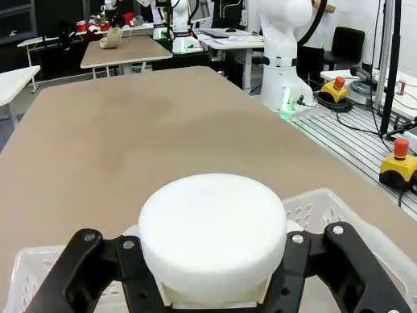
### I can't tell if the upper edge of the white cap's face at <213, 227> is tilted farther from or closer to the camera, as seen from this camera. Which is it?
Farther.

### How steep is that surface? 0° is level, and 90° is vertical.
4 degrees.

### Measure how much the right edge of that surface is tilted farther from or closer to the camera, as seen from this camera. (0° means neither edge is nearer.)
5 degrees closer.

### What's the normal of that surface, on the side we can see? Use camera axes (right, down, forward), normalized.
[-0.07, -0.84, -0.55]

